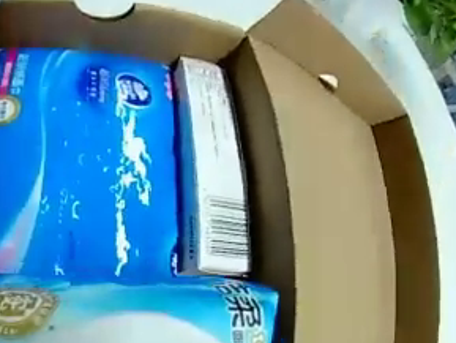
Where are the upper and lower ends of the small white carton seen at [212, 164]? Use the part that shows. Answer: [195, 56] and [217, 275]
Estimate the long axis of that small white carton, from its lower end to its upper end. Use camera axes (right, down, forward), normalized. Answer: (-0.06, -0.91, 0.41)
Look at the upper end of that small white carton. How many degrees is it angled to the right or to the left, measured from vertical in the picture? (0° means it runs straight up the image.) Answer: 6° left
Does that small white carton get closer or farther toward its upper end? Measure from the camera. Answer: Farther
